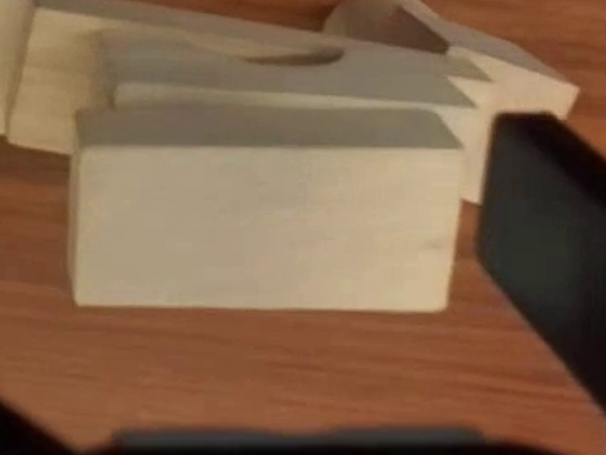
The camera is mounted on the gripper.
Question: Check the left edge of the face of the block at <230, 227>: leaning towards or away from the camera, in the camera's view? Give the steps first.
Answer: Normal (right, down, forward): (0.28, 0.34, -0.90)
Result: Towards the camera.

